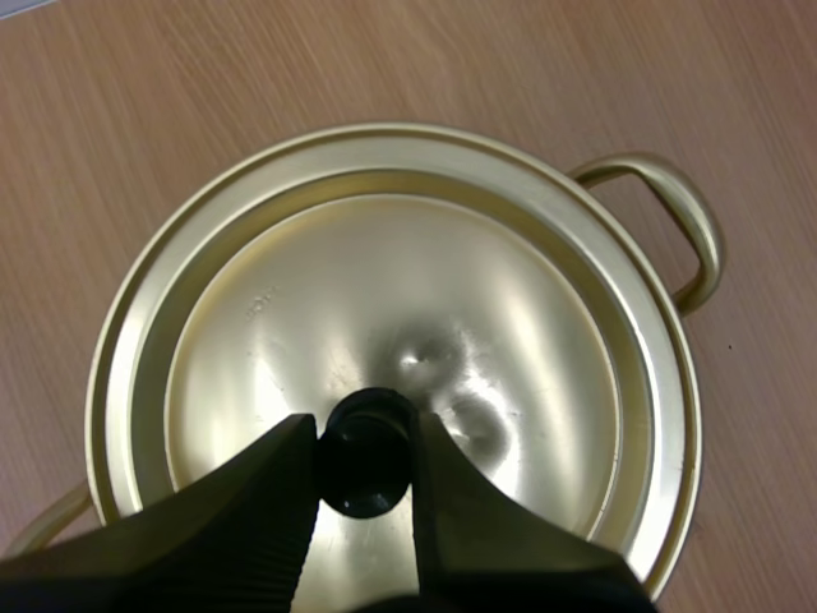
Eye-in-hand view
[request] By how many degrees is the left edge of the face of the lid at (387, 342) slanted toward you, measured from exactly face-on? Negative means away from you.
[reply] -4
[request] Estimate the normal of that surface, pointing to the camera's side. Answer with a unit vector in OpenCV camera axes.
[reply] x=-0.03, y=-0.03, z=-1.00
